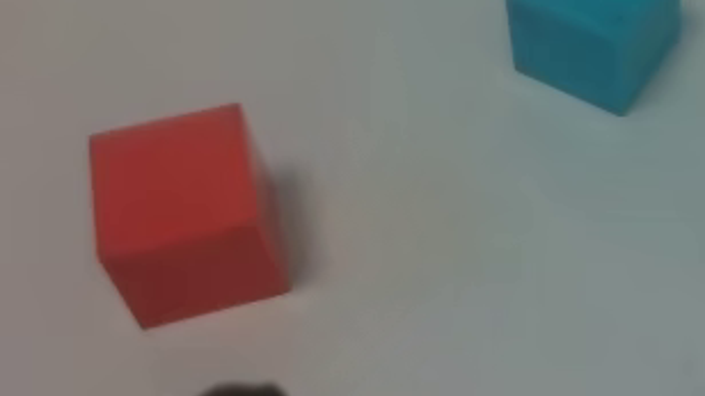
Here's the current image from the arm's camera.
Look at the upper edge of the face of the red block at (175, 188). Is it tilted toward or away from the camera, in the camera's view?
Away from the camera
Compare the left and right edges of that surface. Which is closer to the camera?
The right edge
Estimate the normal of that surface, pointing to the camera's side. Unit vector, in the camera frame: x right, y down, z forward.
[-0.13, -0.55, -0.83]
